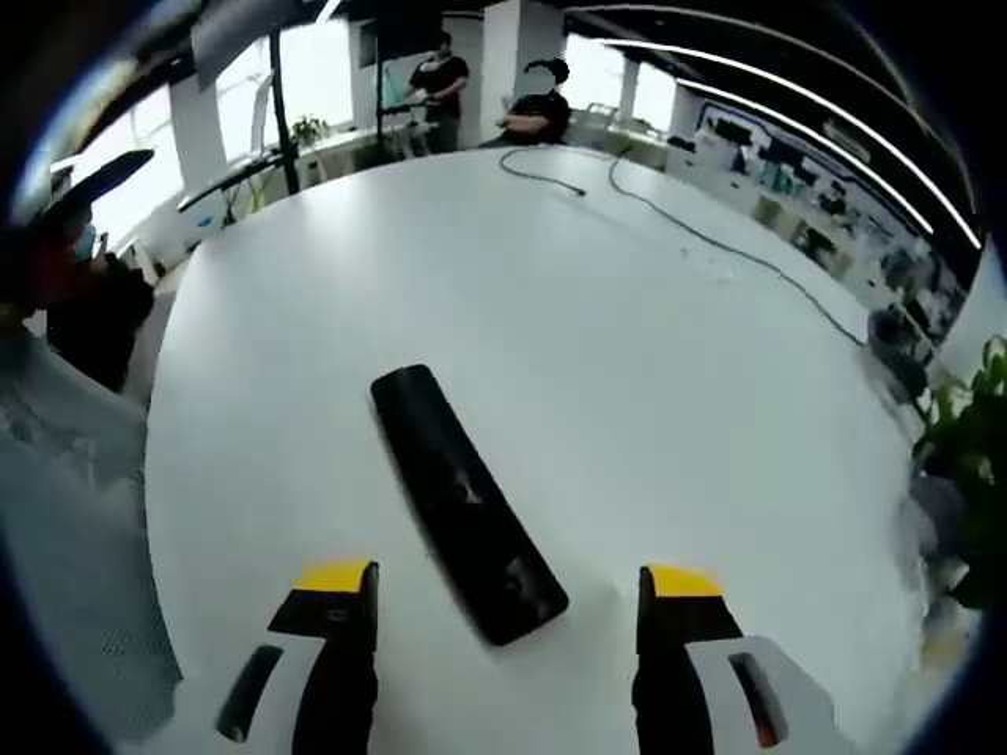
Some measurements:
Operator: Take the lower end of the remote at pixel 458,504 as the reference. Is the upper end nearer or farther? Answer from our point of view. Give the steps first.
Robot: Ends: upper 398,368; lower 528,634
Axis, lower to upper (right, down, forward): x=-0.46, y=-0.67, z=0.58
Result: farther
